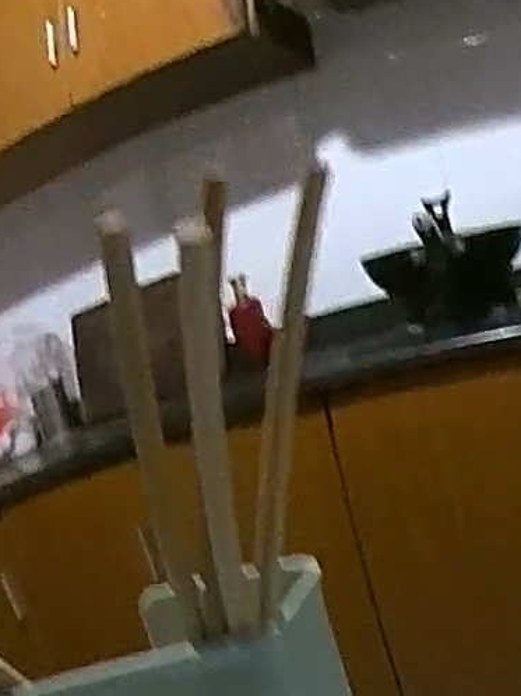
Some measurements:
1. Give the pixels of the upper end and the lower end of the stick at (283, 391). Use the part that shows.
(320, 161) and (266, 625)
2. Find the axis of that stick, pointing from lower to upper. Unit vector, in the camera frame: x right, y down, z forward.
x=0.07, y=-0.98, z=-0.19
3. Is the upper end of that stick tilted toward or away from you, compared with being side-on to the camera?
Toward me.
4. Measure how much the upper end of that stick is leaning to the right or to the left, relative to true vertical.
19 degrees to the right.
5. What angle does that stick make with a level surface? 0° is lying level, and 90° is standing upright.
69 degrees.
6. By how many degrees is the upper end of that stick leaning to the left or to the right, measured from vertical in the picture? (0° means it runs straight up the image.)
7 degrees to the right.
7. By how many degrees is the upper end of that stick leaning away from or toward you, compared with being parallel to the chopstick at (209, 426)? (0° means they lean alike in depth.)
17 degrees away from me.
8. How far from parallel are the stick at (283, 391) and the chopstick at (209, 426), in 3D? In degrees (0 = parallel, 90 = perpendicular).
19 degrees.
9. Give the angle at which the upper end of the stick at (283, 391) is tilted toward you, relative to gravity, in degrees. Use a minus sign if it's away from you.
11
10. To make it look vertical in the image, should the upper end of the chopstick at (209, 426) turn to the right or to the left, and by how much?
Turn it 6 degrees to the right.
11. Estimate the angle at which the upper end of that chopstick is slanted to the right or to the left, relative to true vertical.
8 degrees to the right.
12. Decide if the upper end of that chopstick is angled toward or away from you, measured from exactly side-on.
Toward me.
